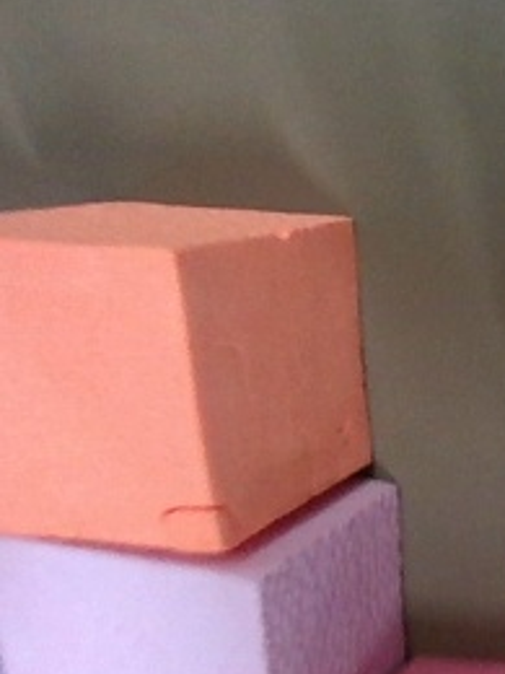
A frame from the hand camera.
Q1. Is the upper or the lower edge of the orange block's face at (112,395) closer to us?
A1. upper

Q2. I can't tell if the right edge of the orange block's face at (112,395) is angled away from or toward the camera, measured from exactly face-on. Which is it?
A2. toward

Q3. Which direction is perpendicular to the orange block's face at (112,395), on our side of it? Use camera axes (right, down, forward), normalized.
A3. [-0.56, 0.22, -0.80]

